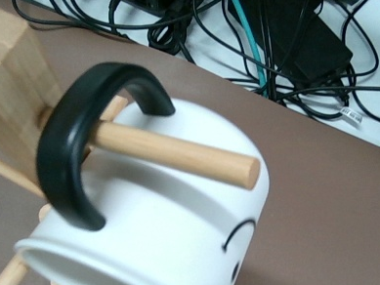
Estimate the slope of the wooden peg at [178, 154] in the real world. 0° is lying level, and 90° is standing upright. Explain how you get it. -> Ends: left [92, 131]; right [259, 175]
Axis, right to left (right, down, forward): [-0.81, -0.19, 0.56]
Up: [0.03, -0.46, -0.89]
Result: 26 degrees
